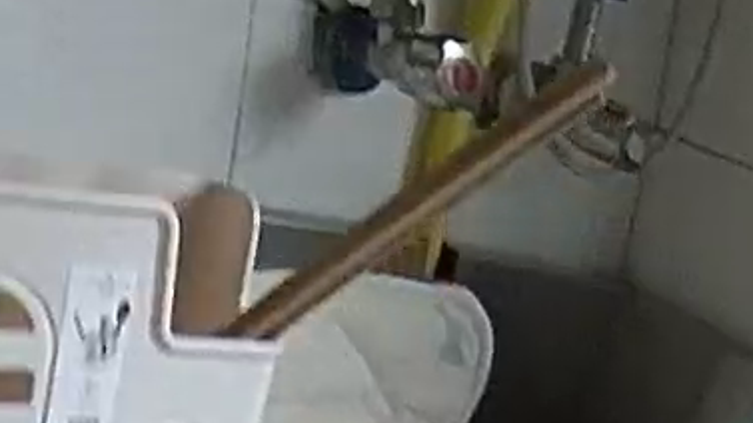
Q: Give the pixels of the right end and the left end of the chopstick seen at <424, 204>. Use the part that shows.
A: <612, 71> and <234, 346>
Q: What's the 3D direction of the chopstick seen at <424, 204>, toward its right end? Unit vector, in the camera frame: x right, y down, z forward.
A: [0.78, -0.61, -0.16]
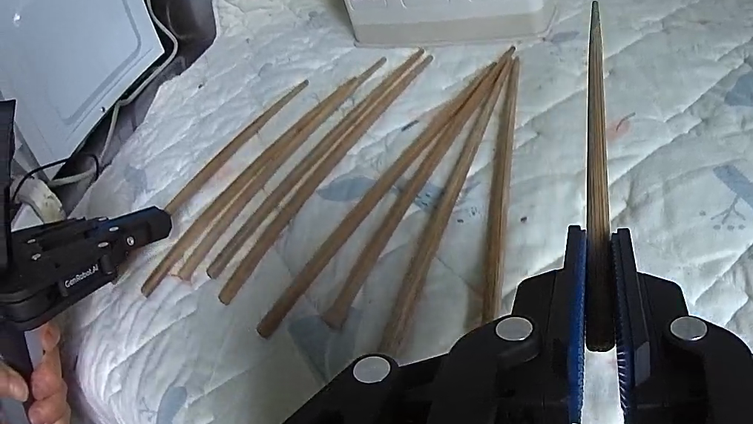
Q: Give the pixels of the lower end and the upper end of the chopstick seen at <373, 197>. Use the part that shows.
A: <262, 336> and <496, 63>
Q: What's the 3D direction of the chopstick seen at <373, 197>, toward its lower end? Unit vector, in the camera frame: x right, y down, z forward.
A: [-0.62, 0.71, -0.34]
